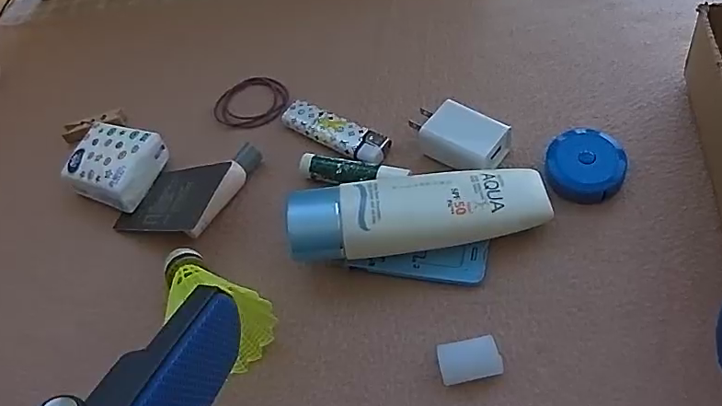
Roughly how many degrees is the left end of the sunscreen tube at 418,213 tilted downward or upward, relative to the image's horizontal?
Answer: Downward by 9°
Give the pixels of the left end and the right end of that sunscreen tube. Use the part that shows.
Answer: 286,233 and 549,190
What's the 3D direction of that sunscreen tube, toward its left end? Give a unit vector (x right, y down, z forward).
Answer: (-0.99, 0.15, -0.02)
